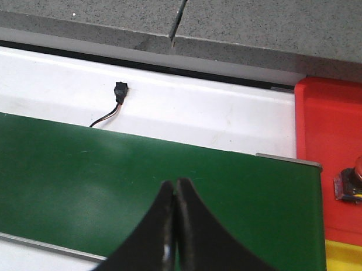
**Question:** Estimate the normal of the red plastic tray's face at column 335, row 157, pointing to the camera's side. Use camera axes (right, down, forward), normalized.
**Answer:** (0.05, -0.51, -0.86)

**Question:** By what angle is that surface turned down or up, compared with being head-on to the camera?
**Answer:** Up by 31 deg.

